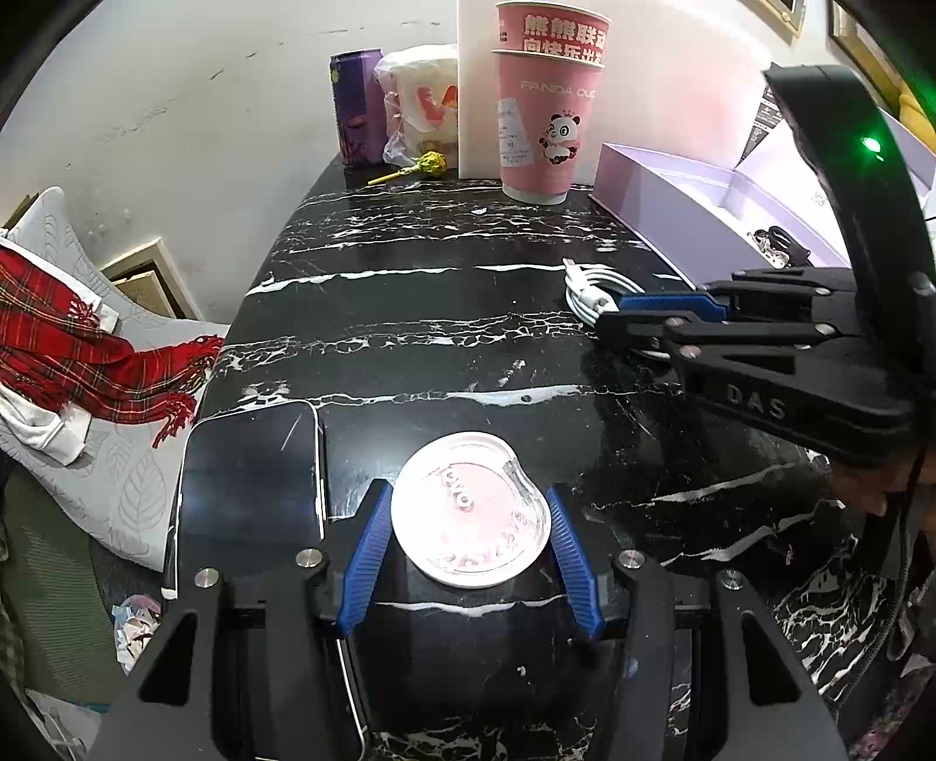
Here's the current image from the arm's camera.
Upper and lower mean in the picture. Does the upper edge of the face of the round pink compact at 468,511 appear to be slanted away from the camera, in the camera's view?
yep
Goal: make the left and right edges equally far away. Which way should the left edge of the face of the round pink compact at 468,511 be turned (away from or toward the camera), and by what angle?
turn it 4° away from the camera
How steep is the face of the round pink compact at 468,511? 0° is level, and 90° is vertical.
4°
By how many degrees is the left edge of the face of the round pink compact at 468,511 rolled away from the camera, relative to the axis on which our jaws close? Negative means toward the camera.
-3
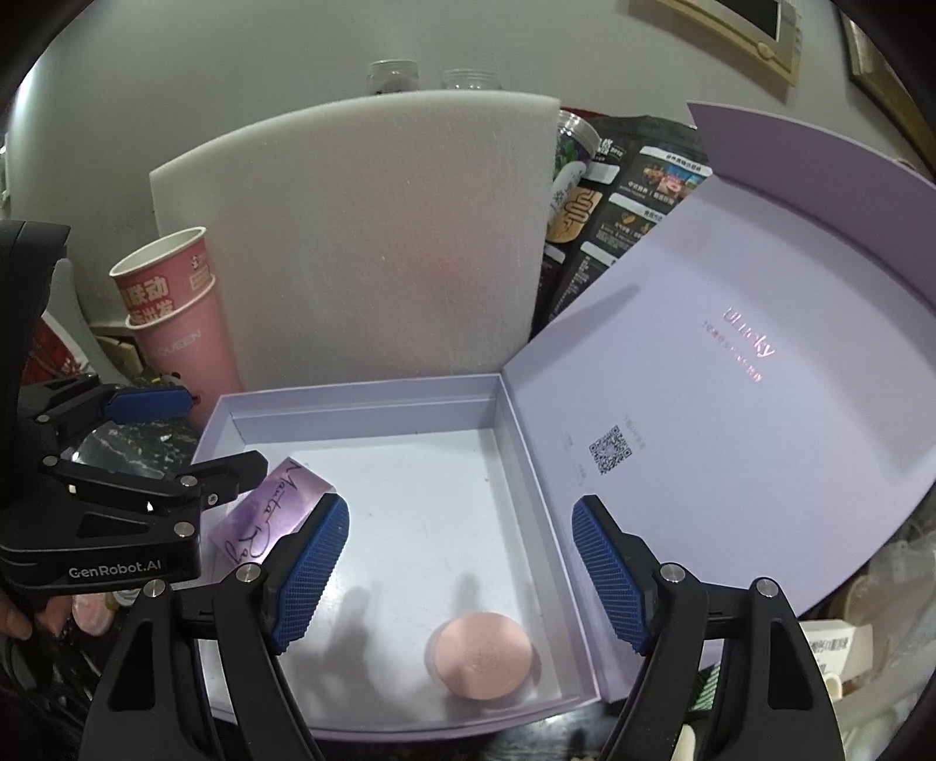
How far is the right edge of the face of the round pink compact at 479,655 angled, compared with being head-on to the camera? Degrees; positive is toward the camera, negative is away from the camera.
-3
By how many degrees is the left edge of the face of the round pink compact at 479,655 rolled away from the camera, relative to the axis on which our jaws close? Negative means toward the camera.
0
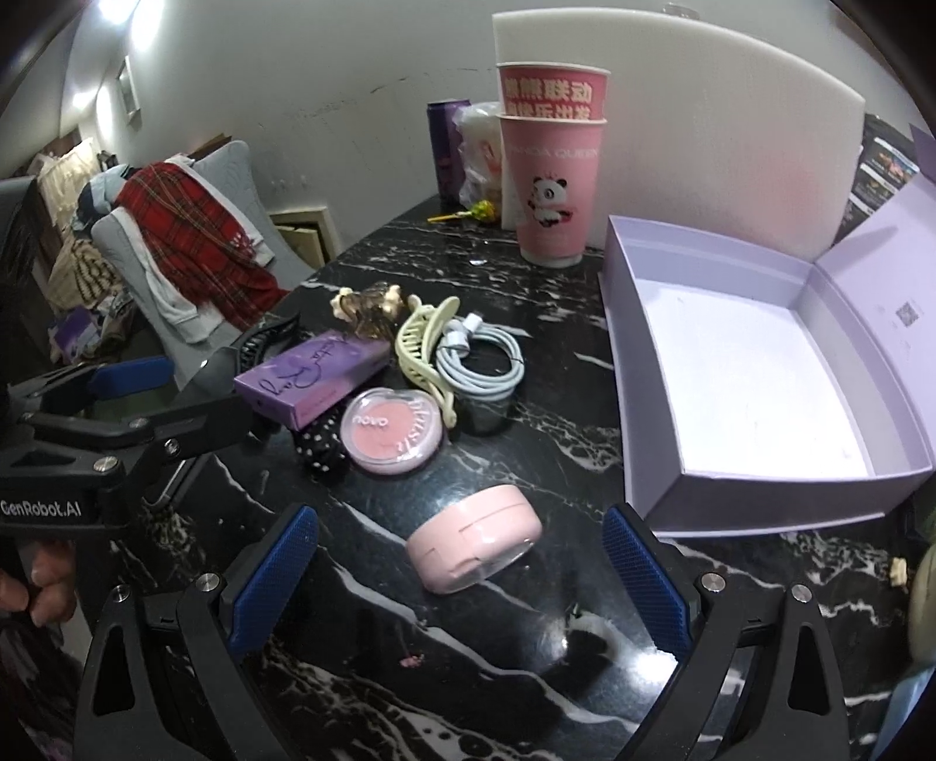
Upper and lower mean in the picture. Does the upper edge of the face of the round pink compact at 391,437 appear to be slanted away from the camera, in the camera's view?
yep
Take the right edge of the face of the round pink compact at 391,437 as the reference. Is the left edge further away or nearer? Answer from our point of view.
further away
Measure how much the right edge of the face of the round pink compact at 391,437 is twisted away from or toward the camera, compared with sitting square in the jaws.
6° toward
